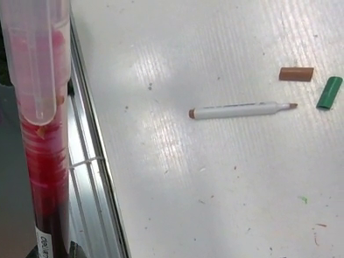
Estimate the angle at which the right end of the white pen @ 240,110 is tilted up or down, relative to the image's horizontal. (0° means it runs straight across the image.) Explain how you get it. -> Ends: right 297,105; left 189,114
Result: up by 5°
